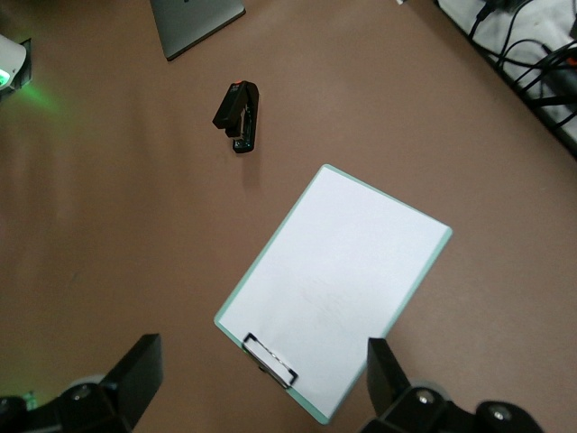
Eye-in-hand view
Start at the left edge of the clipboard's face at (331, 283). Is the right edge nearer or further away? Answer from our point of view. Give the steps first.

Normal (right, down, forward): x=-0.34, y=-0.35, z=-0.88
Result: nearer

